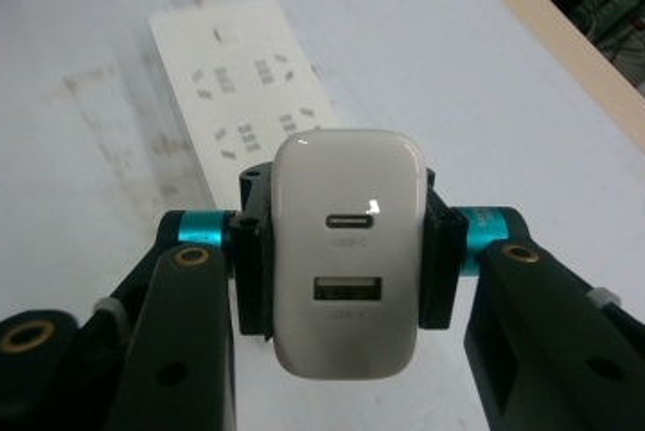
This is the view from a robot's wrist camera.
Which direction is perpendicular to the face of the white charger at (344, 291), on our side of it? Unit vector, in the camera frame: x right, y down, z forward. x=0.04, y=0.14, z=-0.99
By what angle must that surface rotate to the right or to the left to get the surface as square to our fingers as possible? turn it 1° to the right
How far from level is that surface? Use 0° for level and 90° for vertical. 32°
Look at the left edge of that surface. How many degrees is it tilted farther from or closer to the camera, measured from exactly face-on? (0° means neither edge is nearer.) 5° closer to the camera
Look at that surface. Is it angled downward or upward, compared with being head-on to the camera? downward
